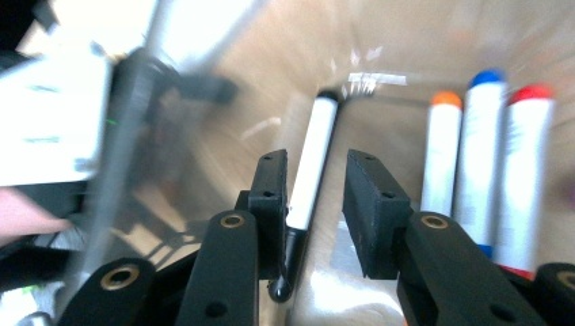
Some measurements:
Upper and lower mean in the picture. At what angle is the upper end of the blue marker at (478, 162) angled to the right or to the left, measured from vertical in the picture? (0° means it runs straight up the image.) 4° to the right
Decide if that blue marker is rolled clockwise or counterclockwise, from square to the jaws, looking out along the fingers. clockwise
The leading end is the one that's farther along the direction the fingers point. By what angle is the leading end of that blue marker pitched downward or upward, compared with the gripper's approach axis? 66° upward
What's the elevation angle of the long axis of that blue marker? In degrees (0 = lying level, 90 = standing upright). 0°
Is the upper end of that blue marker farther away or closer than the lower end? farther away
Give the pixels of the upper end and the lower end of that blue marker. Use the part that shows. (486, 70) and (471, 253)
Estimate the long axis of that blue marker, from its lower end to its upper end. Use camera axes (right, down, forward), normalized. (0.14, -0.98, 0.10)
